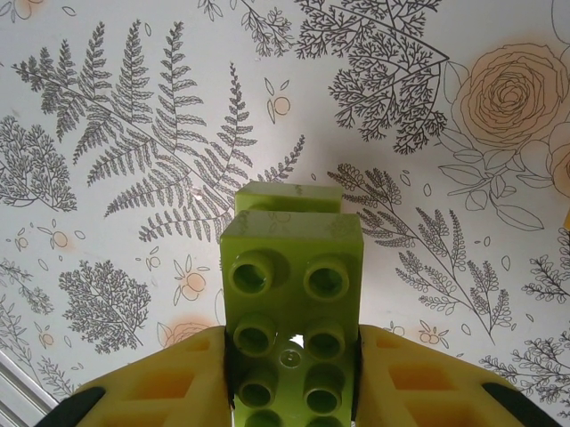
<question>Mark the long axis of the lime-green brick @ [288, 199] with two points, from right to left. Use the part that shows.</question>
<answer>[341, 201] and [235, 197]</answer>
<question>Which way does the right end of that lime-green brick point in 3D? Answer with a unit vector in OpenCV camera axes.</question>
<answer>[0.99, 0.04, -0.10]</answer>
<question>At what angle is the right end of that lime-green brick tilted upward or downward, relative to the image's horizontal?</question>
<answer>Down by 2 deg</answer>
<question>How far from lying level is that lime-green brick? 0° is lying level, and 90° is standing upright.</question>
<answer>5 deg</answer>
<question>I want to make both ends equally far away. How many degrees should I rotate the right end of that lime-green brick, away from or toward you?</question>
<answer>Turn it away from me by 6 deg</answer>
